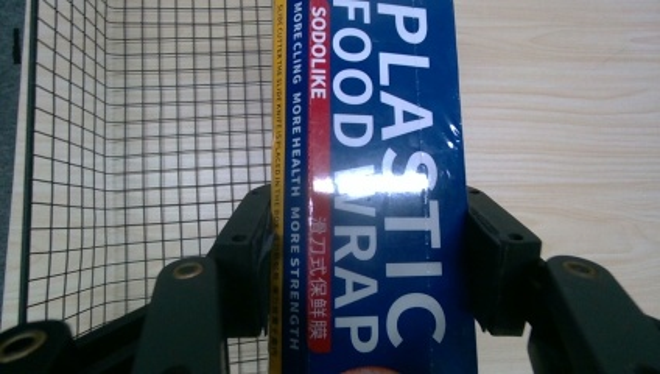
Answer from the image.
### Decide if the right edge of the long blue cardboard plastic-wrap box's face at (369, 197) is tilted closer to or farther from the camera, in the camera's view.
Farther.

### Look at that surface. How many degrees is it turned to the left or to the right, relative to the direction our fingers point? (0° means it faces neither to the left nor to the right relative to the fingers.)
10 degrees right.

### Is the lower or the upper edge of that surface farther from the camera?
Upper.

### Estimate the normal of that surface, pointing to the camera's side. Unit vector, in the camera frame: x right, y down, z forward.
x=0.15, y=-0.18, z=-0.97

